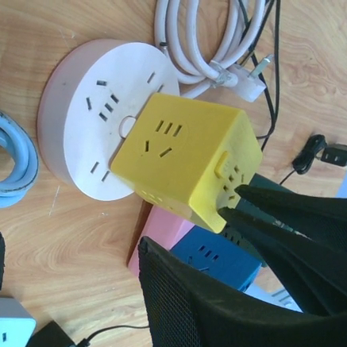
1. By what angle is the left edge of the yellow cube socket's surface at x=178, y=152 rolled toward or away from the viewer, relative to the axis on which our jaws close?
away by 37 degrees
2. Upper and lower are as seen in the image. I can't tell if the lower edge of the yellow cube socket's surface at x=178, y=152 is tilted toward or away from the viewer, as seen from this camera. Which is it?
toward
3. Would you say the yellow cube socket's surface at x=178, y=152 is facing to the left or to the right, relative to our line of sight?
left
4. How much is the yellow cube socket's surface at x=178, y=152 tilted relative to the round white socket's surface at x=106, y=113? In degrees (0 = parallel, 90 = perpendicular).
88 degrees
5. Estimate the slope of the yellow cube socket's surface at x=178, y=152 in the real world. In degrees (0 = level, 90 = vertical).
88 degrees
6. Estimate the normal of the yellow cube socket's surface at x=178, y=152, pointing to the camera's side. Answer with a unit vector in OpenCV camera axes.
[-0.37, -0.39, -0.84]
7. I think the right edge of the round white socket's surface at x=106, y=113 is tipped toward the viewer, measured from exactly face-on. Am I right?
no
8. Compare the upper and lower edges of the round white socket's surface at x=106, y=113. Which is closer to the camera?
upper
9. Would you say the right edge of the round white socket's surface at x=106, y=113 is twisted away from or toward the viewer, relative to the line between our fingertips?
away
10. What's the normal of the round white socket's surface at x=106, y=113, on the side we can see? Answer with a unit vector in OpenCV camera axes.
[0.77, 0.34, -0.54]
